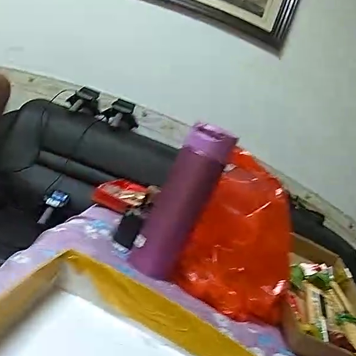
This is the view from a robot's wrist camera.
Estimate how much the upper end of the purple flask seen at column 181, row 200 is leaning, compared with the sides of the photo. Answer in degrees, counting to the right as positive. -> 26
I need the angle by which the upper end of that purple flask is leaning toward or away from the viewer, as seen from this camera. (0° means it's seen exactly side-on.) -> 0°
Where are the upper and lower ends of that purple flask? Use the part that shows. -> column 217, row 126 and column 145, row 274
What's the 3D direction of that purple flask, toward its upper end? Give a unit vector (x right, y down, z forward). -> x=0.44, y=-0.90, z=0.05
